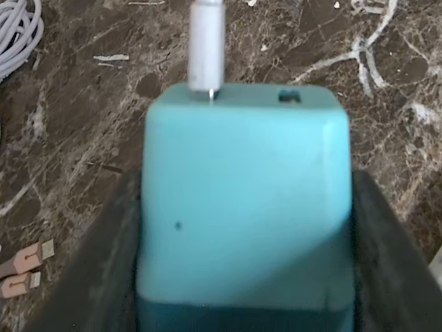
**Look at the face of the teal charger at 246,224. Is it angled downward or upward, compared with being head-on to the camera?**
Downward.

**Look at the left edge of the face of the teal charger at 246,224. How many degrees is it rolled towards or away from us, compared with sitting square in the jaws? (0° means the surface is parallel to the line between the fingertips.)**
3° away from us.

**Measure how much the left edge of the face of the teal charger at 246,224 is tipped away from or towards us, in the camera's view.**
2° away from us.

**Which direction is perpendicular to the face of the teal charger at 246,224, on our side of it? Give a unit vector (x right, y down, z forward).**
(-0.09, 0.28, -0.95)

